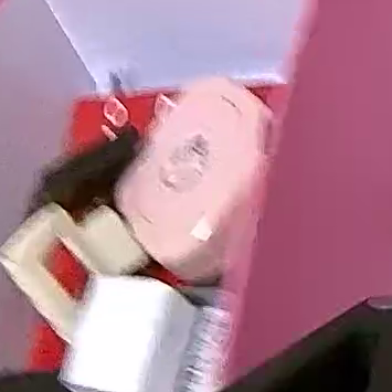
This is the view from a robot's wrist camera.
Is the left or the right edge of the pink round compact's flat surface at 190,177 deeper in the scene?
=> the left edge
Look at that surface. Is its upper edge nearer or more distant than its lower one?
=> more distant
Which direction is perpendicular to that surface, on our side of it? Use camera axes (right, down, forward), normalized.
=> x=-0.61, y=-0.50, z=-0.62
